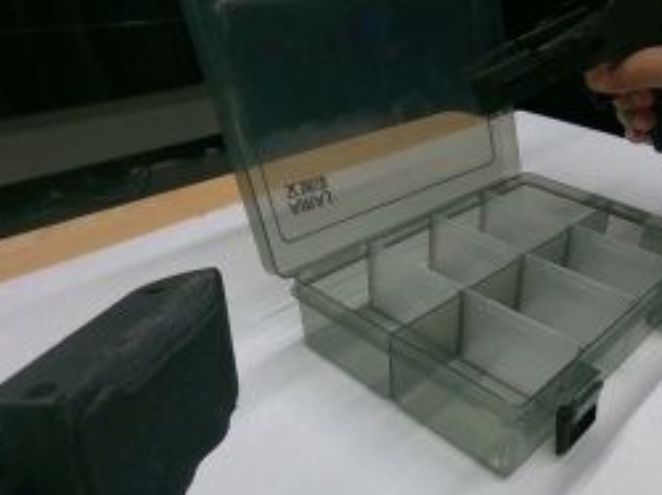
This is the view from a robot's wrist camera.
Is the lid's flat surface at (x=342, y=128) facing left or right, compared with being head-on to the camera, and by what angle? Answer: 31 deg right
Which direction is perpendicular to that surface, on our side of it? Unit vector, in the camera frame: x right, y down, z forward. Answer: [0.49, -0.02, -0.87]
